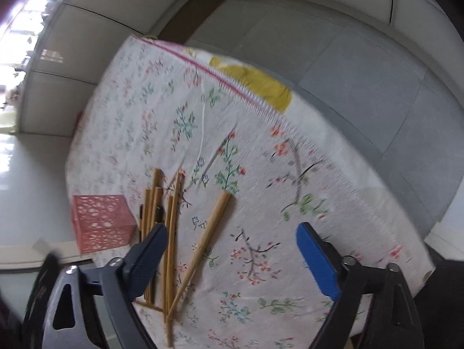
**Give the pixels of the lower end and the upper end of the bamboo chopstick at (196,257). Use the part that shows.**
(166,321) and (228,191)

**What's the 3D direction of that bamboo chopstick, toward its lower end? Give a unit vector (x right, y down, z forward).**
(-0.41, 0.89, 0.21)

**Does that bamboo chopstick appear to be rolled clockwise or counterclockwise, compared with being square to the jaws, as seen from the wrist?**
Clockwise.

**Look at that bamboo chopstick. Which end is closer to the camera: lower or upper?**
Upper.

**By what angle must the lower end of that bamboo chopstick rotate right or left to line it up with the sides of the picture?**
Turn it right by 25°.

